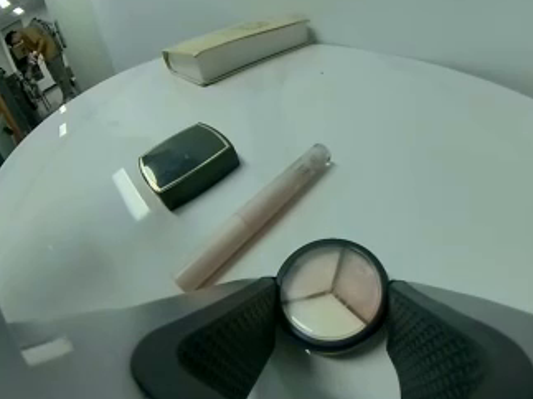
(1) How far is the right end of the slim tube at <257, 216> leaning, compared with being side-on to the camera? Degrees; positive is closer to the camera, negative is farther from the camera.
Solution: -14
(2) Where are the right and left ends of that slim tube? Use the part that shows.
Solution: <328, 150> and <181, 288>
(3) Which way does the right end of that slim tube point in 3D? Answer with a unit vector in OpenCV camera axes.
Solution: [0.71, -0.65, 0.28]
